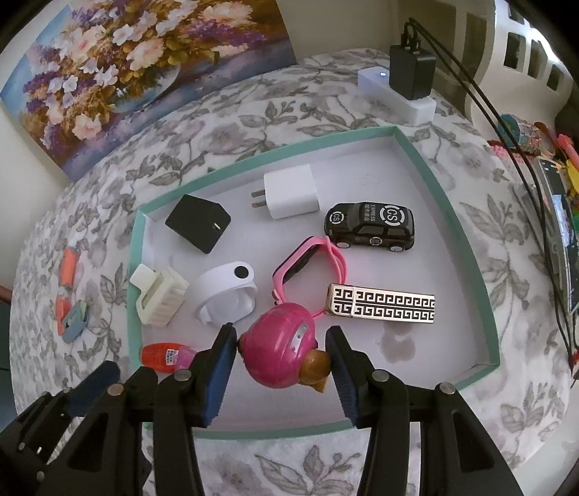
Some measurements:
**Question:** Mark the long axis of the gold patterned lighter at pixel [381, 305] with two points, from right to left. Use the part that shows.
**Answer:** [435, 310] and [326, 298]

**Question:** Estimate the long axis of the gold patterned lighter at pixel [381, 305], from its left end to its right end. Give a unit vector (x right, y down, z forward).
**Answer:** (0.99, 0.13, -0.05)

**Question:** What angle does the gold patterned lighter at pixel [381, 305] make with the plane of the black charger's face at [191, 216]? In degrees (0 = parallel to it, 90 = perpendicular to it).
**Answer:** 16°

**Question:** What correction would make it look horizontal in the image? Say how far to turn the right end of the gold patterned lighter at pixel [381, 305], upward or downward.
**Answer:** turn it up by 6°

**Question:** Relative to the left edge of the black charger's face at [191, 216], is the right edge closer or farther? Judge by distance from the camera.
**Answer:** closer

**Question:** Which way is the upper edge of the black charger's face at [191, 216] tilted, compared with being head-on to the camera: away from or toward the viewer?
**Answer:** away

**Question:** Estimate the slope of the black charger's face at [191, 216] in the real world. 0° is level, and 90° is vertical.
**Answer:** 4°

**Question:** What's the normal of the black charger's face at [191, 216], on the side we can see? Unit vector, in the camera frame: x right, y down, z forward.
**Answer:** (-0.26, -0.40, -0.88)

